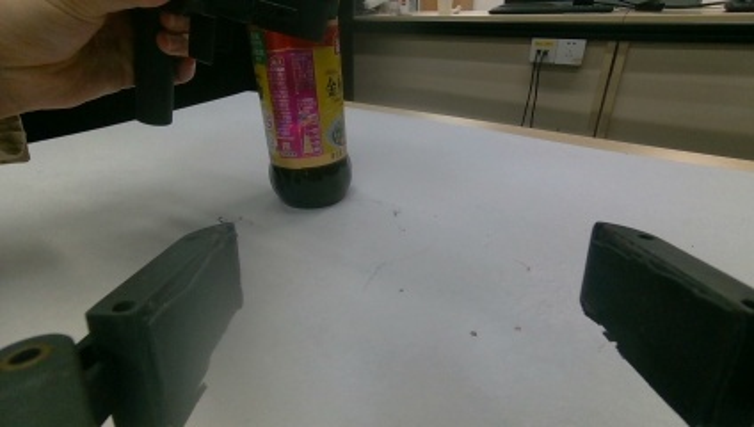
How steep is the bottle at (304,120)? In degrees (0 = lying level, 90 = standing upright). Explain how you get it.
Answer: Ends: upper (294,23); lower (314,208)
Axis, lower to upper (right, down, forward): (-0.02, -0.87, -0.49)
Up: (-0.03, -0.88, -0.48)
Result: 89 degrees
